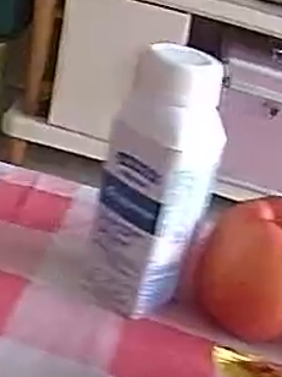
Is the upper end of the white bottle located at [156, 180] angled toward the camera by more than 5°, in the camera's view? yes
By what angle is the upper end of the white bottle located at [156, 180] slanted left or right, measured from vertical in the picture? right by 13°
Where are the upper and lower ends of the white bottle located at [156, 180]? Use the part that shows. [182, 45] and [121, 314]
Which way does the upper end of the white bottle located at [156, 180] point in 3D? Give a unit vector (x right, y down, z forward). [0.23, -0.91, -0.34]
